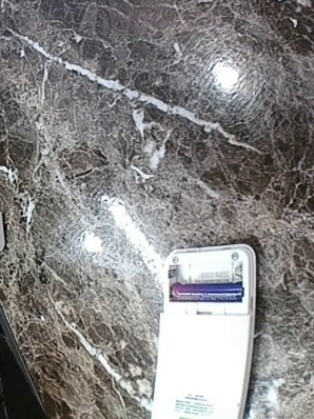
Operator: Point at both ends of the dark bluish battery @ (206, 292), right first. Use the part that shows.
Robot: (243, 291) and (170, 293)
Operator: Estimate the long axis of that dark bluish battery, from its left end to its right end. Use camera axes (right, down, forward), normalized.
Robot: [0.88, -0.12, -0.45]
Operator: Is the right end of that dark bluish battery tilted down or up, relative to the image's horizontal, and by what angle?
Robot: 1 degree up
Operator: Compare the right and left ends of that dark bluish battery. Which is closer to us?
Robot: the right end
